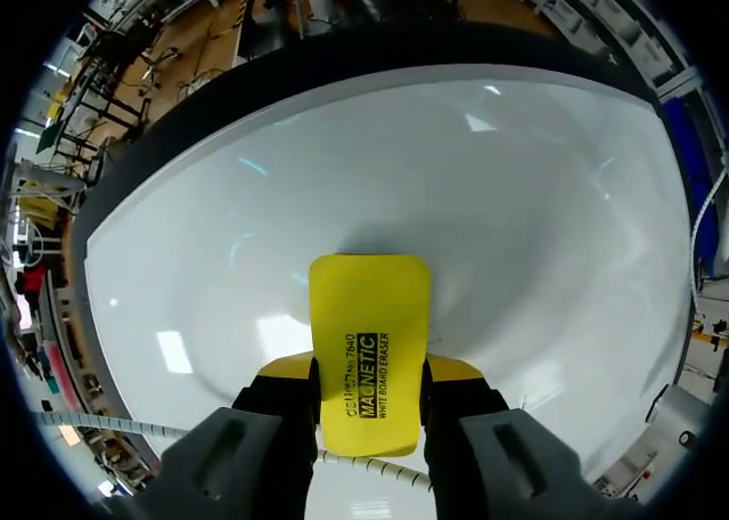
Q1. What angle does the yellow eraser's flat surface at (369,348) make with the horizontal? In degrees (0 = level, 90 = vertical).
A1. 2 deg

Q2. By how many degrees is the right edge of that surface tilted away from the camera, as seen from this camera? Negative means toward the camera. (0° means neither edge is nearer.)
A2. -1

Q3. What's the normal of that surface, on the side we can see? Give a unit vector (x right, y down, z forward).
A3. (-0.04, 0.03, -1.00)

